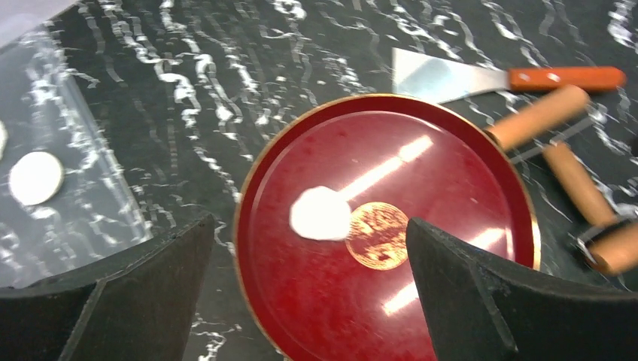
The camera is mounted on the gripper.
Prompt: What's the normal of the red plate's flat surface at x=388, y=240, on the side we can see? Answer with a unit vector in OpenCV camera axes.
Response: [-0.05, -0.17, -0.98]

